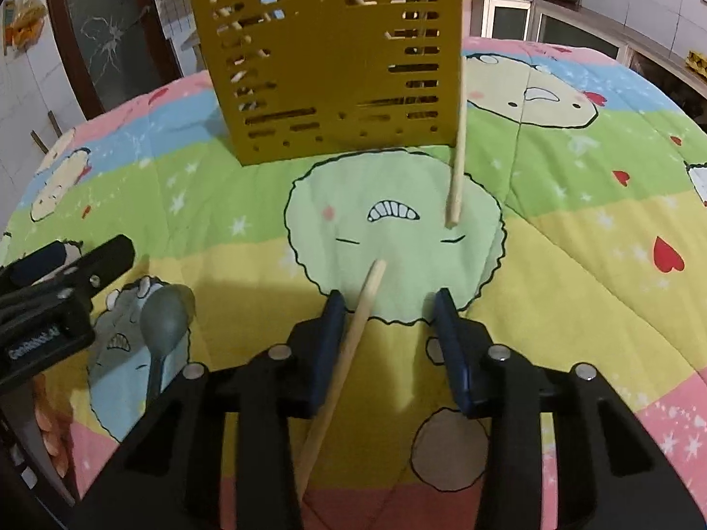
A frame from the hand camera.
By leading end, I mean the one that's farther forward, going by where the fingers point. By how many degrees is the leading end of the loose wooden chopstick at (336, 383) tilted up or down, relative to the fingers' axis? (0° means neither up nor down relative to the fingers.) Up by 37 deg
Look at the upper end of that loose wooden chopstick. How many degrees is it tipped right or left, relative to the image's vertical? Right by 20 deg
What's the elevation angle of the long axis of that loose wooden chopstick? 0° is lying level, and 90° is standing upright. 1 deg
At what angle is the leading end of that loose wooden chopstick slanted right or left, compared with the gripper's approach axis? Right by 20 deg
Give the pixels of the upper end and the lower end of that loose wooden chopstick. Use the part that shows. (381, 259) and (292, 502)
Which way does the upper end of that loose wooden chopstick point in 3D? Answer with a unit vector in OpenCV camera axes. x=0.34, y=-0.83, z=0.43
